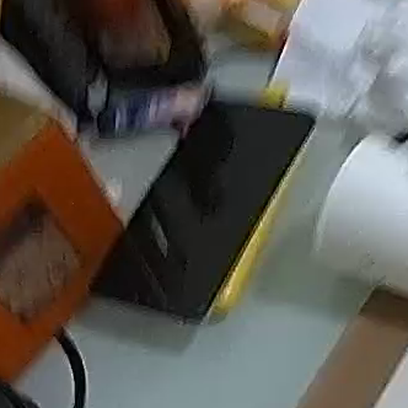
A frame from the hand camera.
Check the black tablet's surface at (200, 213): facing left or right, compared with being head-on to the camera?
left
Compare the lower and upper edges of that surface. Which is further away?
upper
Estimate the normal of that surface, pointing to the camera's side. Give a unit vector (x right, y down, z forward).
x=-0.25, y=-0.63, z=-0.74
